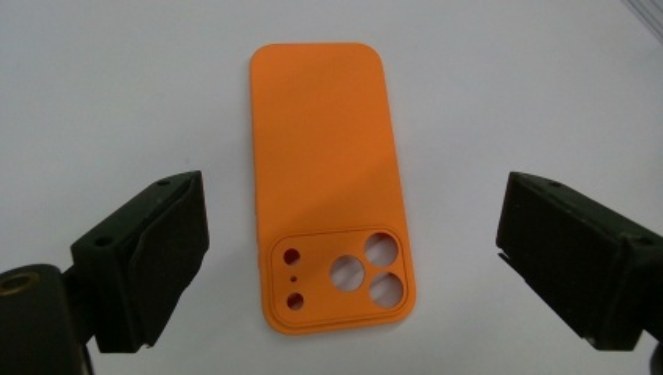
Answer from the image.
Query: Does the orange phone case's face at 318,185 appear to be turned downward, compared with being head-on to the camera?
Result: No
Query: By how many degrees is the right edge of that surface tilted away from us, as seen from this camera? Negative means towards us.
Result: 5
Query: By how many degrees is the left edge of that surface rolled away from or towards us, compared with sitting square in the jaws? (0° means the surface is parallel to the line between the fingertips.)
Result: Towards by 7 degrees
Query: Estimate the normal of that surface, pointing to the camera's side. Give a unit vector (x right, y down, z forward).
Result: (0.12, -0.25, -0.96)
